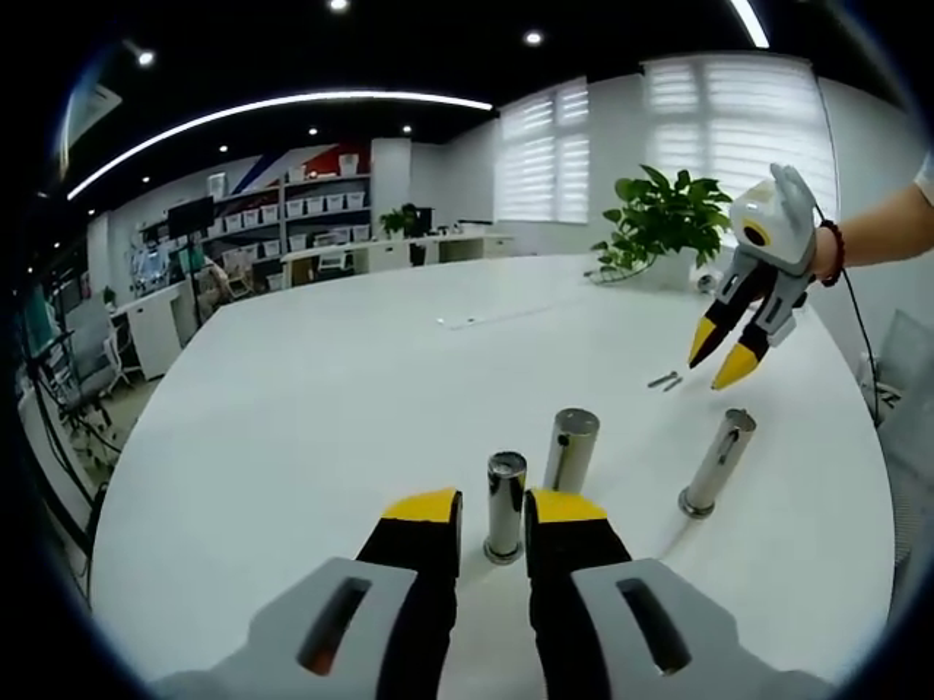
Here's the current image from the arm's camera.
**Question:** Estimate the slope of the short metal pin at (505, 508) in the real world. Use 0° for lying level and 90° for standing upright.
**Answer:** 88°

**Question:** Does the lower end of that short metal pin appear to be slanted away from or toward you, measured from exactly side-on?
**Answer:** Away

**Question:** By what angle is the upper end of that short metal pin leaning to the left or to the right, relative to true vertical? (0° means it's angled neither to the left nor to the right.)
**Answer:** Left by 2°

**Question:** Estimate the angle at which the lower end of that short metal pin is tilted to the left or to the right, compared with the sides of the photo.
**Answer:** Left by 2°

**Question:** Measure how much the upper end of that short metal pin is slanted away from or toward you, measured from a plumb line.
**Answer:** Toward by 1°

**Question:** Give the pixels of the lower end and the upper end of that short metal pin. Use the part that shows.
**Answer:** (503, 563) and (507, 451)

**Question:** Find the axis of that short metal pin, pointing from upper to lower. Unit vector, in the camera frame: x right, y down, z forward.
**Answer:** (0.05, 0.91, 0.41)

